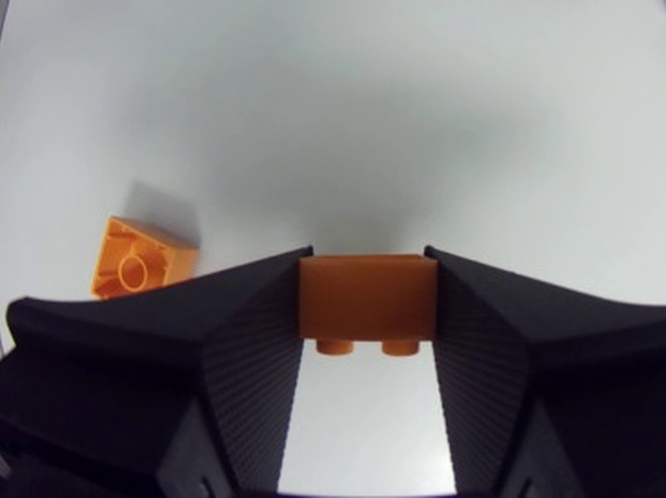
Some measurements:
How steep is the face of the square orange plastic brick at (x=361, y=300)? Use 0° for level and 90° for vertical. 5°
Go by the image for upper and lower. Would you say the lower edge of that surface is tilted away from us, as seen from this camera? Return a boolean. true
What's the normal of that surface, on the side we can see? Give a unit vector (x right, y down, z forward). (-0.15, 0.09, -0.99)
